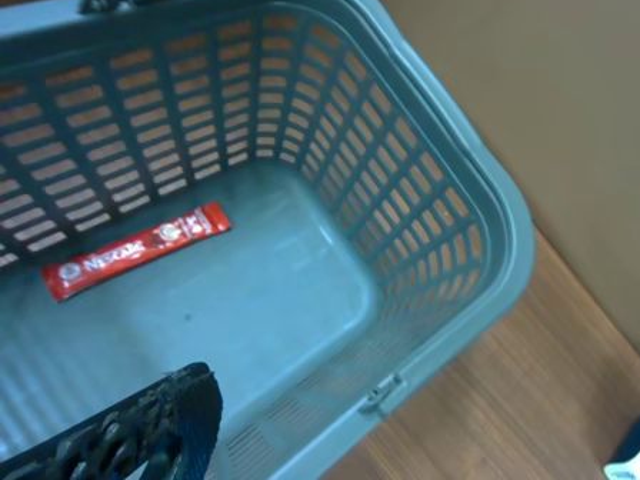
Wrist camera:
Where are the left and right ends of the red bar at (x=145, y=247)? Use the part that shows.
(x=47, y=287) and (x=225, y=213)
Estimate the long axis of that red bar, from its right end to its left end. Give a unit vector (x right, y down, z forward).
(-0.85, 0.43, -0.31)
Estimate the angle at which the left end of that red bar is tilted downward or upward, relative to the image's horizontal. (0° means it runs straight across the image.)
22 degrees downward
